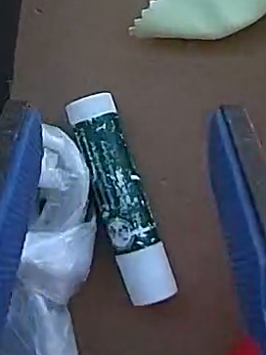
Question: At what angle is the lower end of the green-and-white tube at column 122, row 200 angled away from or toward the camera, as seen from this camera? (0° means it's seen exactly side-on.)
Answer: 3 degrees away from the camera

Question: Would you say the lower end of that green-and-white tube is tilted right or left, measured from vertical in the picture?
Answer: right

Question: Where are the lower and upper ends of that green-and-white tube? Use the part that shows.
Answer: column 157, row 303 and column 89, row 95

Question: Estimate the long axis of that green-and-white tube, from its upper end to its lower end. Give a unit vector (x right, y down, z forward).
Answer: [0.30, 0.95, 0.01]

